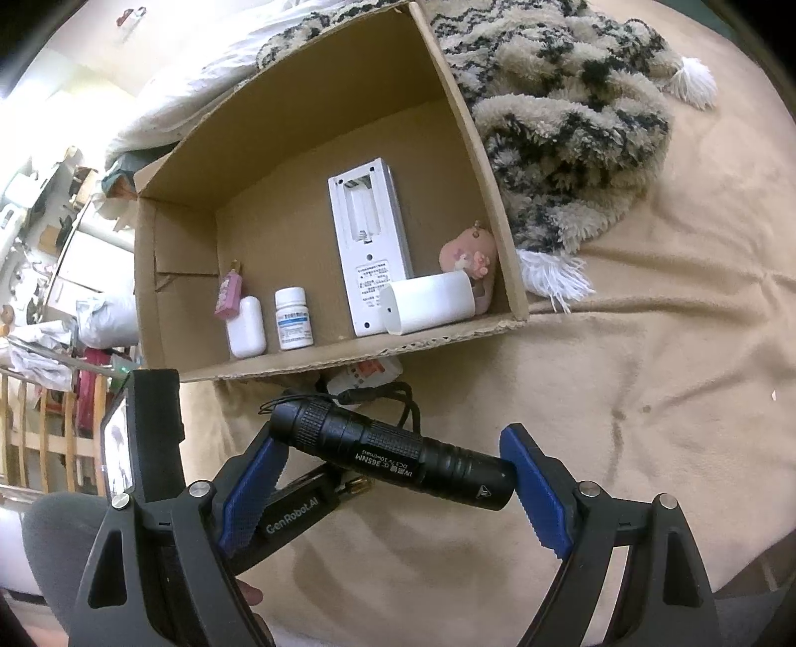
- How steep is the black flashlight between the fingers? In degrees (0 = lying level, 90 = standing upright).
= 23 deg
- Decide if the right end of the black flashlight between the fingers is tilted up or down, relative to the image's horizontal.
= down
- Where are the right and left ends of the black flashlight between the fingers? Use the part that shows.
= x=515, y=490 and x=262, y=404
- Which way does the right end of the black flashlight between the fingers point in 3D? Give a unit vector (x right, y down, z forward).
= (0.95, 0.31, -0.10)
